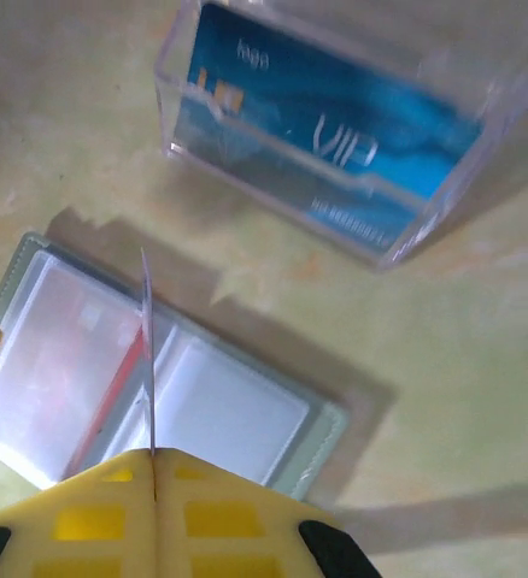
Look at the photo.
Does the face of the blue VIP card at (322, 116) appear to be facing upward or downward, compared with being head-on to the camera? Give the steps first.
Normal (right, down, forward): x=-0.43, y=0.54, z=-0.72
Result: downward
